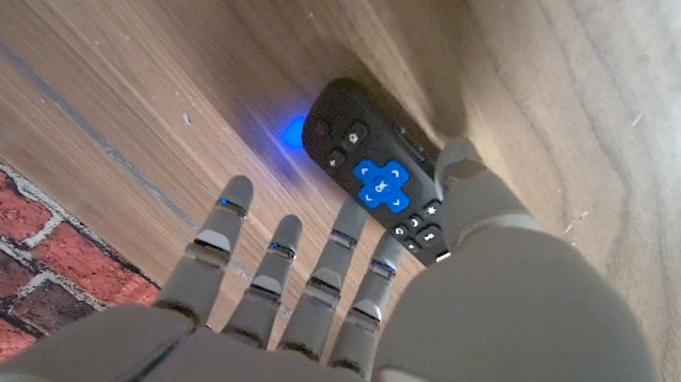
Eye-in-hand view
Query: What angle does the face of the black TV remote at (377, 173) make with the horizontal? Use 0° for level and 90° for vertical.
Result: 14°
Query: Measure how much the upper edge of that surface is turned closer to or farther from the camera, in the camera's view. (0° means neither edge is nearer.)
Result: 28° closer
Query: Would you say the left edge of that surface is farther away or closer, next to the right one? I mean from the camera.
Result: Farther away
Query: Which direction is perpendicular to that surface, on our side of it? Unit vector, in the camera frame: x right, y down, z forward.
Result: (-0.26, 0.51, -0.82)
